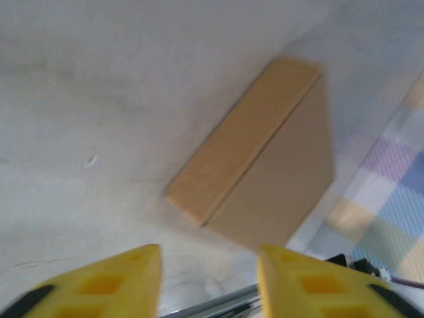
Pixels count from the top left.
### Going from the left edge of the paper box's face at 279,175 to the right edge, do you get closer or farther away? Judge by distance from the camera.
farther away

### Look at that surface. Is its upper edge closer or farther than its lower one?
closer

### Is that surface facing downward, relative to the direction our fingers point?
yes

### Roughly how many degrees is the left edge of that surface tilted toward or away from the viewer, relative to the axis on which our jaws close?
toward by 40 degrees

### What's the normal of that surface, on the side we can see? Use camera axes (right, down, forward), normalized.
[0.66, 0.45, -0.60]

